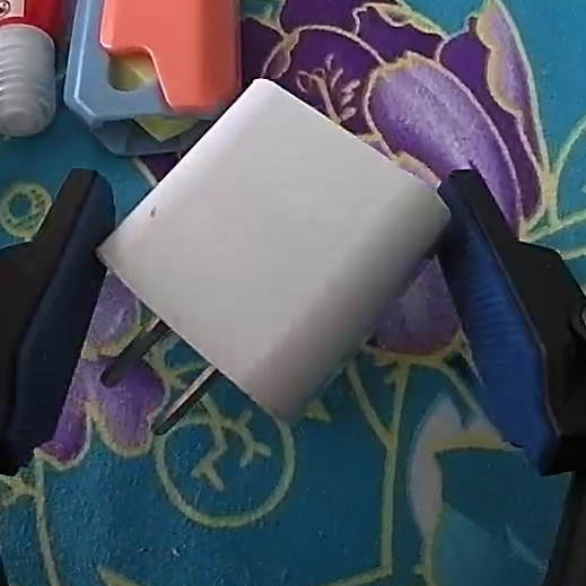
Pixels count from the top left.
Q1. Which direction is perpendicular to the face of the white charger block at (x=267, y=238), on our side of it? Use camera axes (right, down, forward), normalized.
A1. x=-0.13, y=-0.17, z=-0.98

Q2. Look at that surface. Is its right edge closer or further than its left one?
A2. closer

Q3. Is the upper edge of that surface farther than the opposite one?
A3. yes

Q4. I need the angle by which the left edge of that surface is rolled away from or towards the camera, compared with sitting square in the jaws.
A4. 10° away

